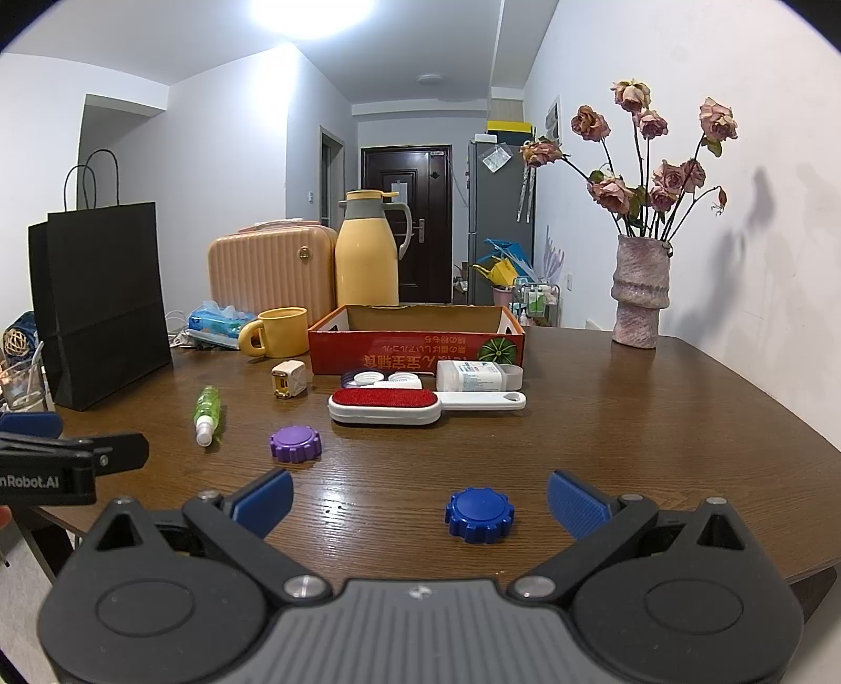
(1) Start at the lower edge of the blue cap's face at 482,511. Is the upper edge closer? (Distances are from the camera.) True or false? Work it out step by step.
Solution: Normal (right, down, forward): [0.01, -0.95, -0.30]
Result: false
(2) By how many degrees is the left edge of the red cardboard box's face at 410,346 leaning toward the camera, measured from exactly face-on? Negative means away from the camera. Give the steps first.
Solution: Normal (right, down, forward): [-0.07, 0.30, -0.95]
Result: -6
